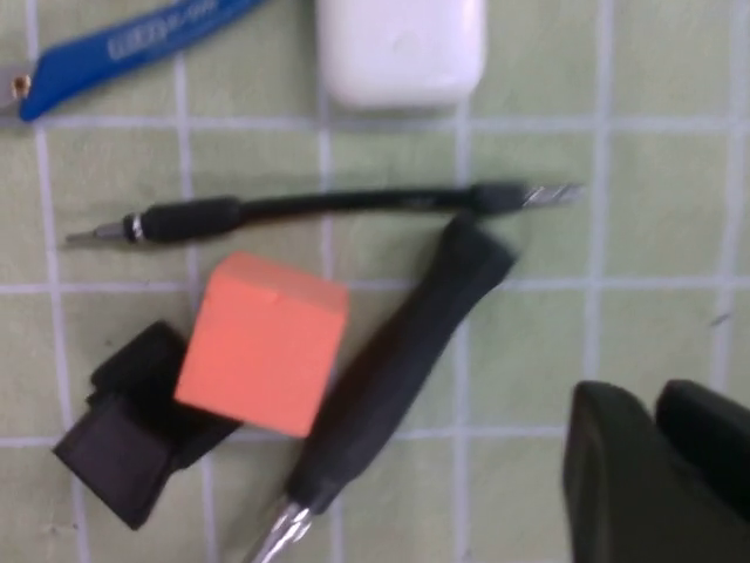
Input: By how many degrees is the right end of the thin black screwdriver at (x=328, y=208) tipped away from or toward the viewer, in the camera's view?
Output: 2° away
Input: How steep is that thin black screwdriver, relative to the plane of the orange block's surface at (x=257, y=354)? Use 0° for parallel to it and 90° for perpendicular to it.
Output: 1°
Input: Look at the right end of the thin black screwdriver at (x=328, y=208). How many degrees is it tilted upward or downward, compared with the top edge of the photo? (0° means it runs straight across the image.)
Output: 4° up
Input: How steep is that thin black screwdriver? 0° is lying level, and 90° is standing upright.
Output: 3°
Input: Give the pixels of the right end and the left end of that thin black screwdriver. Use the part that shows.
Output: (x=581, y=187) and (x=64, y=227)
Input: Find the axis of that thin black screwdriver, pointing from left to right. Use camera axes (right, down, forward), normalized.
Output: x=0.99, y=-0.09, z=0.08
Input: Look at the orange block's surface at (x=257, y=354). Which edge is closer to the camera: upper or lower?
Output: Upper
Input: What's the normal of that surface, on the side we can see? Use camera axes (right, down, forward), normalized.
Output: x=0.08, y=0.17, z=-0.98
